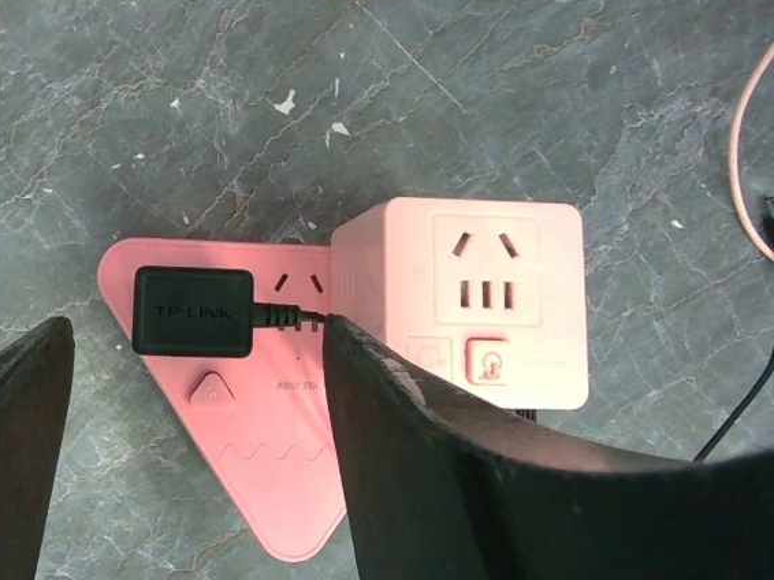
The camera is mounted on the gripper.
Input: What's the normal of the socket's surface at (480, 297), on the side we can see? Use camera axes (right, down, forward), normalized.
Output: x=0.33, y=-0.05, z=-0.94
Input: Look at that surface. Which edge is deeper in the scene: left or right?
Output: The right edge.
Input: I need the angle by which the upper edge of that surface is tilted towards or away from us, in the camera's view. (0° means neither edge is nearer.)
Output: Away from us by 3°.
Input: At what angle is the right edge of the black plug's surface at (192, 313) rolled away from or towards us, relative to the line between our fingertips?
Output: Away from us by 4°.
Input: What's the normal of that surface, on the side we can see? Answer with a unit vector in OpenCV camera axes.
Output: x=0.36, y=-0.03, z=-0.93
